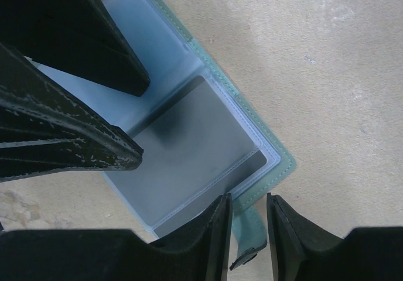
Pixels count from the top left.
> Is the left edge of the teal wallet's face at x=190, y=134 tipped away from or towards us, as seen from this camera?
Away
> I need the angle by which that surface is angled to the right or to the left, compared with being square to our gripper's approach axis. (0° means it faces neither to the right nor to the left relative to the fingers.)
2° left
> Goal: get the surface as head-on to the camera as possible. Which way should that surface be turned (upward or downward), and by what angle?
Turn it 4° up
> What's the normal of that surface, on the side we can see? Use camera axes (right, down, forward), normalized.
(-0.21, 0.10, -0.97)
